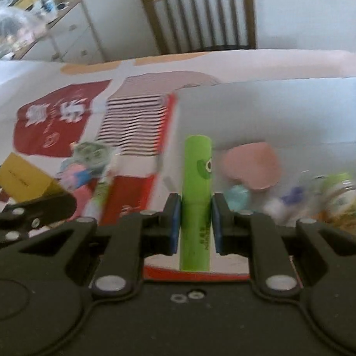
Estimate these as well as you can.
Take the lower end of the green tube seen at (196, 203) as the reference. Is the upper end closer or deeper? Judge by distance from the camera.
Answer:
Deeper
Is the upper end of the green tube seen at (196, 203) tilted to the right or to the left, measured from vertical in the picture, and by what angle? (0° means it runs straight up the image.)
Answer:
3 degrees right
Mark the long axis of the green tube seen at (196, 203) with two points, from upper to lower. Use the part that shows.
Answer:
(199, 135) and (192, 271)
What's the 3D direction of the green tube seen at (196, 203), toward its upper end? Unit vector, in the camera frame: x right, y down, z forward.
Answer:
[0.07, -0.95, 0.31]
